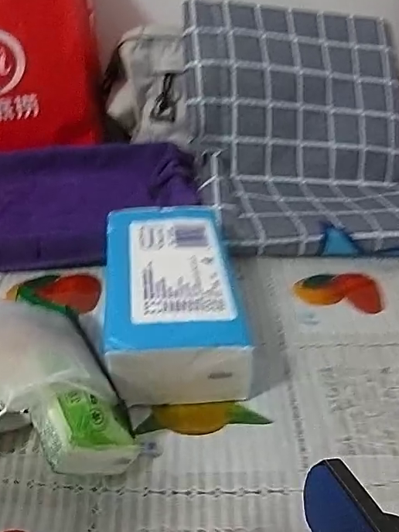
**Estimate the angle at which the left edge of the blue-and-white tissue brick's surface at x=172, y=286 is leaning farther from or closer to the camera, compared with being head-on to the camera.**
0 deg.

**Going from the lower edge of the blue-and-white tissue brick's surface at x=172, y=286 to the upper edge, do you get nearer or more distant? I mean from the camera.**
More distant.

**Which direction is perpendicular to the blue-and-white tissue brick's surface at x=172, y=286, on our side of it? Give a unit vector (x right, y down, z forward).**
x=0.03, y=-0.79, z=-0.61

